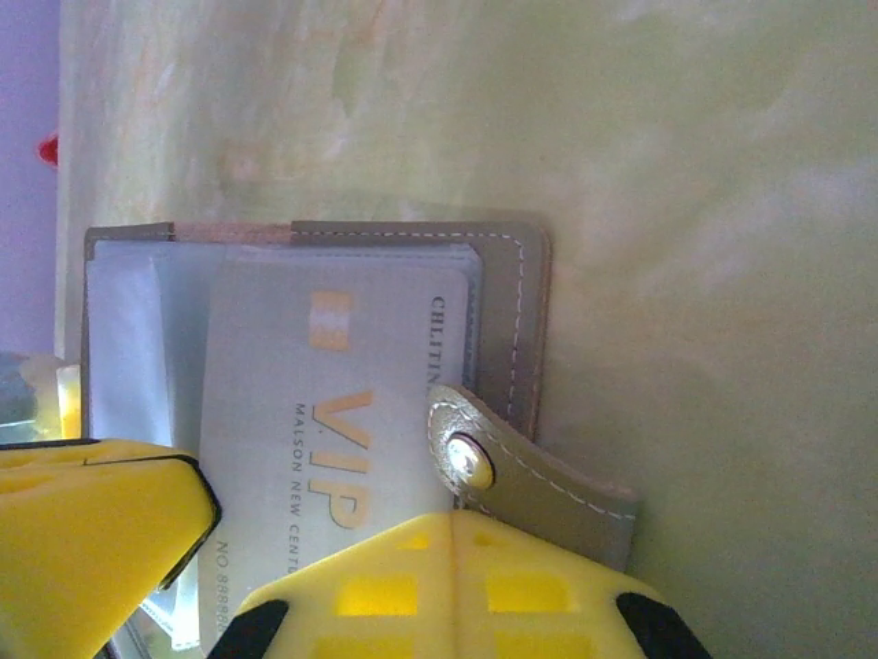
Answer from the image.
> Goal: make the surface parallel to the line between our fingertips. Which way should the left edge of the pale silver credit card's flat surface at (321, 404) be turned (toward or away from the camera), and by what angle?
turn it toward the camera by 21 degrees
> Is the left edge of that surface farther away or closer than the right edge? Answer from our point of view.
farther away
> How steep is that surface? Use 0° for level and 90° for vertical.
25 degrees
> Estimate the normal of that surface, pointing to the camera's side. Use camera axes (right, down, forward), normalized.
[-0.38, 0.04, -0.92]
